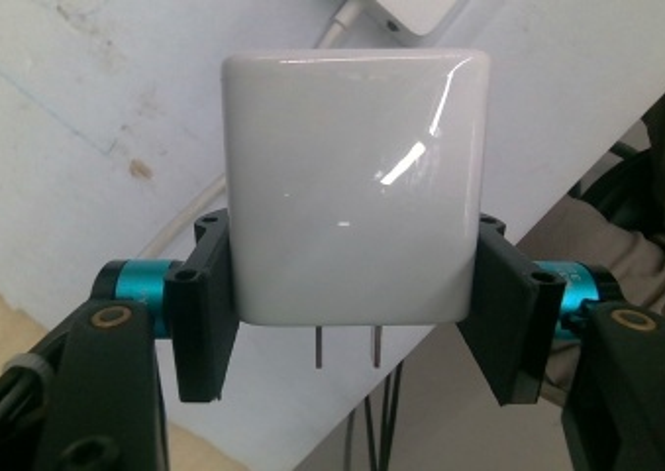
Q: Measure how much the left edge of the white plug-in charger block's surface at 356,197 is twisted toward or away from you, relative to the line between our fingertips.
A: 1 degree away from me
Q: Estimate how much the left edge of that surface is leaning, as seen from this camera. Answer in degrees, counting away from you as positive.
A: -6
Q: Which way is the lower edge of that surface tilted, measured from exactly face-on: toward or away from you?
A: Away from me
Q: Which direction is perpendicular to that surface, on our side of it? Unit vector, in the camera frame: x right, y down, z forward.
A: (0.04, 0.24, -0.97)
